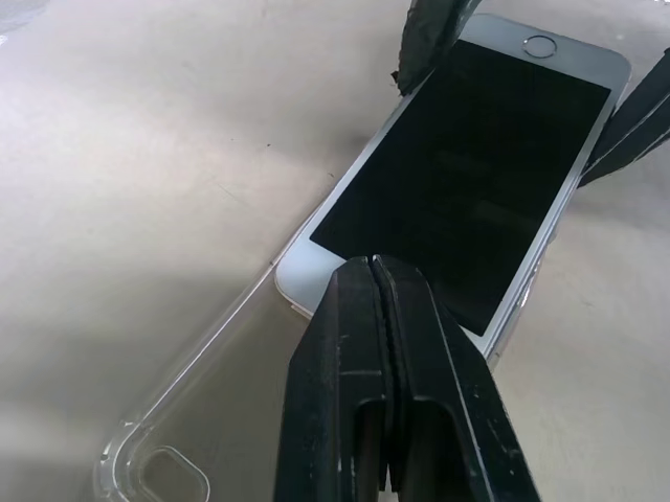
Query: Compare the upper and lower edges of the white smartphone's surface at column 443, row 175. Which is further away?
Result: the upper edge
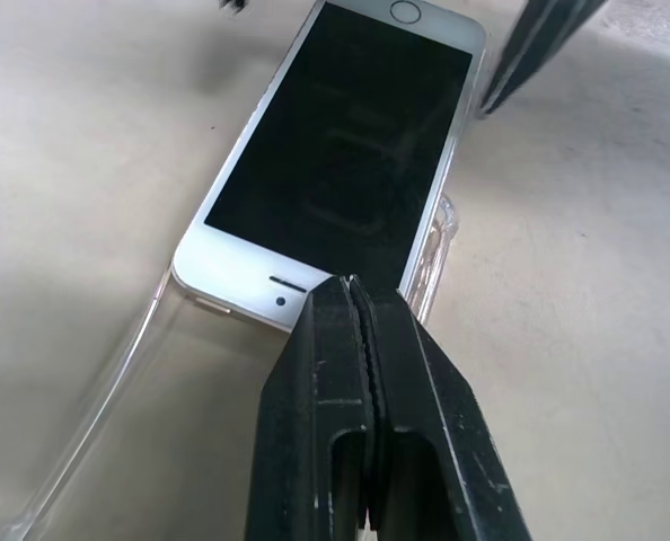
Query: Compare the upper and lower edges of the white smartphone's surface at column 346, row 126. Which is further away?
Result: the upper edge
